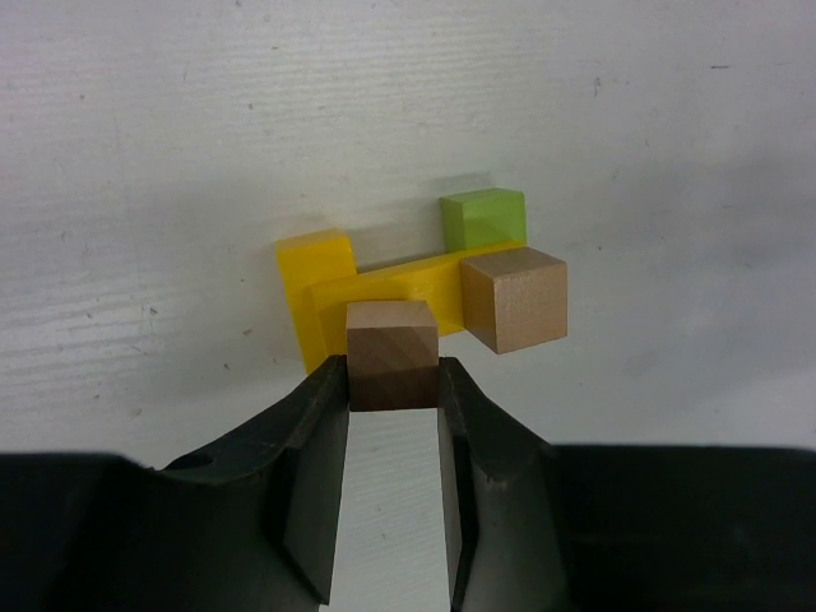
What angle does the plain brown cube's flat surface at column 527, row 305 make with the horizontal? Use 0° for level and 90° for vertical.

4 degrees

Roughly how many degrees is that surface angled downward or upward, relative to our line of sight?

Downward by 18 degrees

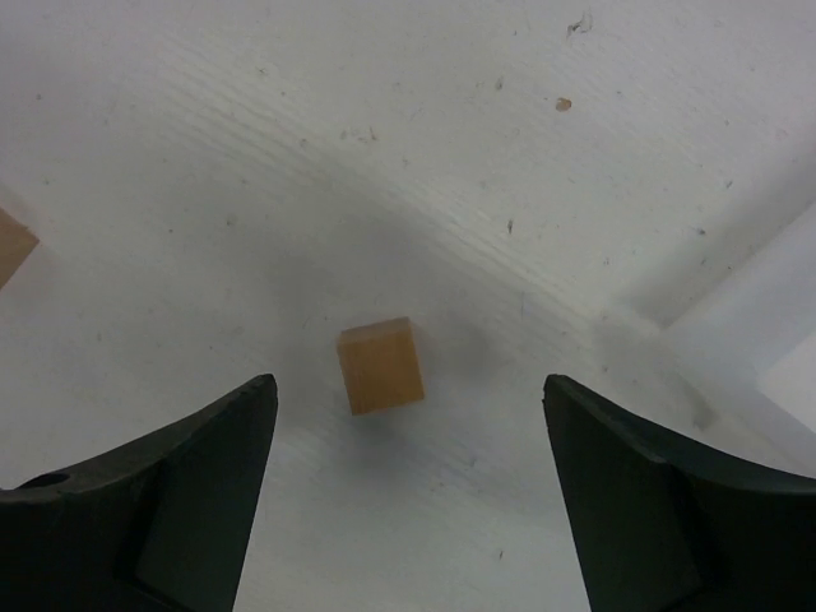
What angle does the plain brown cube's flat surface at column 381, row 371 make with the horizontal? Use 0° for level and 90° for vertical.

3 degrees

